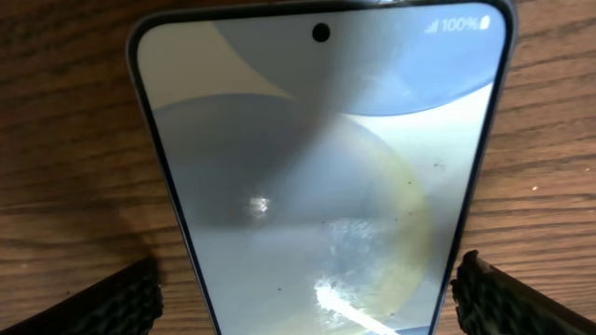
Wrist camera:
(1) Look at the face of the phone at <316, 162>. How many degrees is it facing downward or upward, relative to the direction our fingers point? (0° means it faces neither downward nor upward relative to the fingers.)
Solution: 3 deg down
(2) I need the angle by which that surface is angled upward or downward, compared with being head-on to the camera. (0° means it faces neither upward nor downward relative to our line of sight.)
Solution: 28 deg down
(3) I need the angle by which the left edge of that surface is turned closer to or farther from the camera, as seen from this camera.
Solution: 5 deg closer
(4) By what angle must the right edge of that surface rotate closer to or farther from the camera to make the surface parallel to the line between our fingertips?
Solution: Turn it 2 deg closer to the camera
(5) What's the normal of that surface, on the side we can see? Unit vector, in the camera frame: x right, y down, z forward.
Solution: [0.03, 0.49, -0.87]
